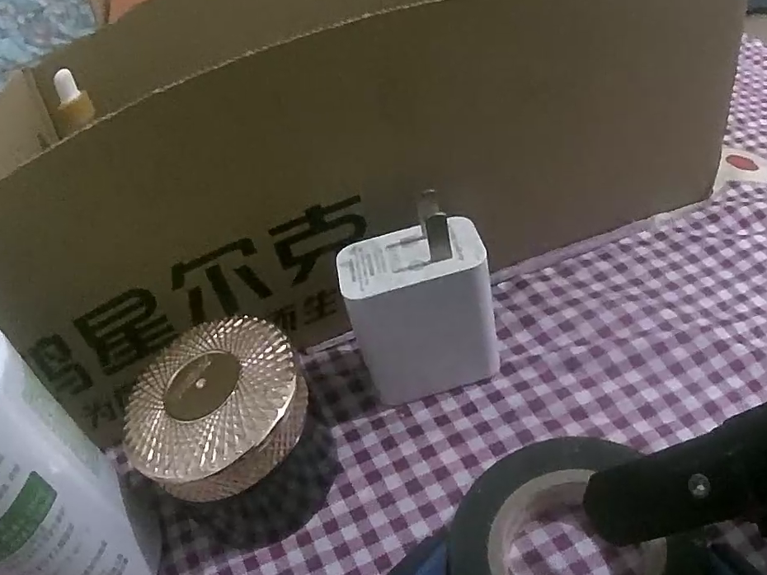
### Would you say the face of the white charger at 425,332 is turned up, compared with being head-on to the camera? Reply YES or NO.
NO

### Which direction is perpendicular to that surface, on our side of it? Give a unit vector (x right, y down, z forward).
(0.14, 0.60, -0.79)

